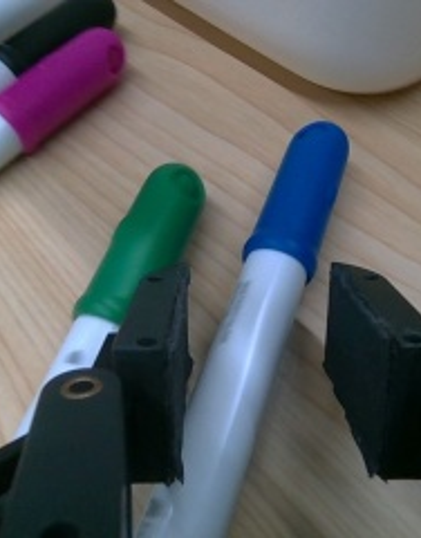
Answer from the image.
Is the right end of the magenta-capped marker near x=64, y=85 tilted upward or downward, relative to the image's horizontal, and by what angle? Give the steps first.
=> Ends: right x=121, y=41; left x=7, y=130
Result: 38 degrees up
